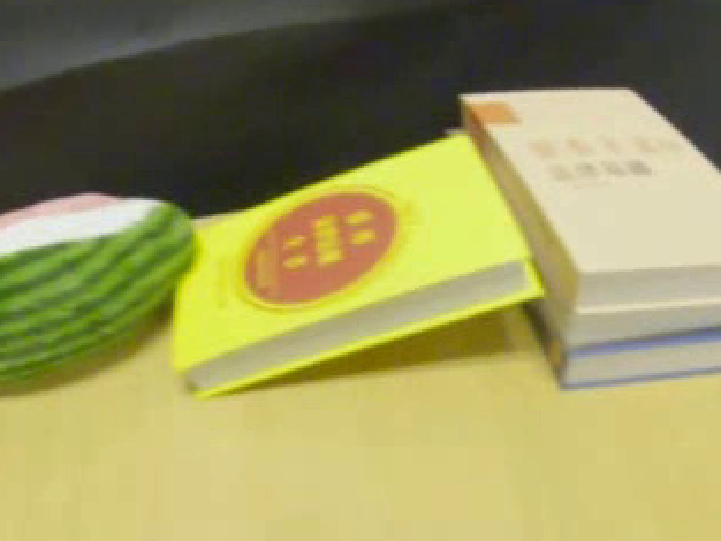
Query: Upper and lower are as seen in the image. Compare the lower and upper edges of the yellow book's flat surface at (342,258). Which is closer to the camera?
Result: Lower
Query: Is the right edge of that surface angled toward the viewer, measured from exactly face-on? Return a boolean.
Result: True
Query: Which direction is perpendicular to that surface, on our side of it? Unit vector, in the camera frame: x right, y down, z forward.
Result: [-0.38, -0.65, -0.65]
